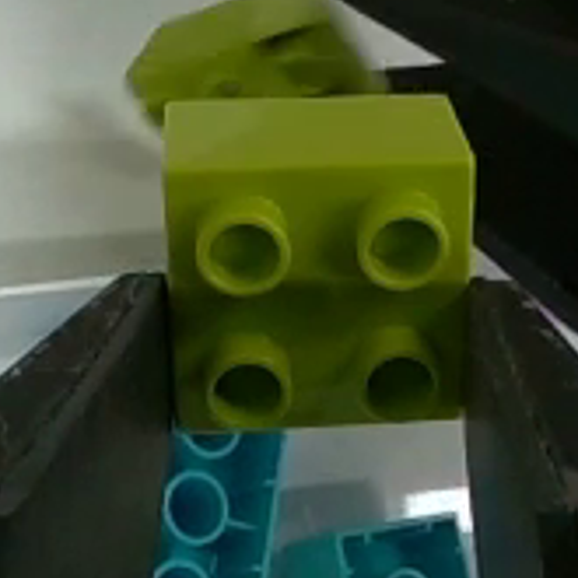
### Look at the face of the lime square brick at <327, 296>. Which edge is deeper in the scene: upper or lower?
Lower

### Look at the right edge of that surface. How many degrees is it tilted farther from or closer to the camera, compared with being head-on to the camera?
Farther by 4°

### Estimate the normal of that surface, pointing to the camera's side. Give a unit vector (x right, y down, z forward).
(0.03, 0.46, -0.89)

